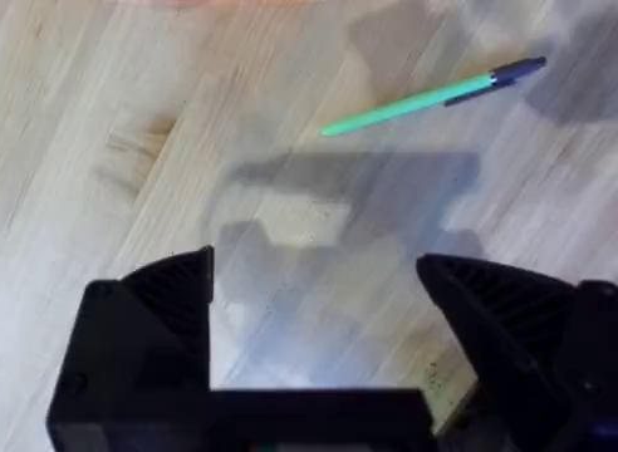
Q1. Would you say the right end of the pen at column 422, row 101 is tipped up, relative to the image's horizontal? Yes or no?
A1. Yes.

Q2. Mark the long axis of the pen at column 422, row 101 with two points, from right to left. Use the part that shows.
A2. column 546, row 64 and column 321, row 132

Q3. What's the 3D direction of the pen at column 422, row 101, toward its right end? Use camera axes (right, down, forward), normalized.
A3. [0.97, -0.25, -0.04]

